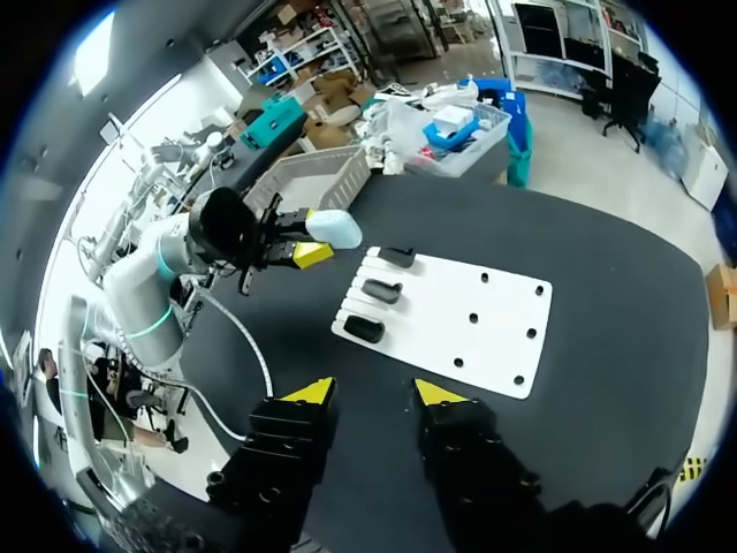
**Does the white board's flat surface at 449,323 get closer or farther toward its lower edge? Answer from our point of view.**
closer

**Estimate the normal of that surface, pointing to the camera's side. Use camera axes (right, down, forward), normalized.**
[-0.40, -0.47, -0.79]

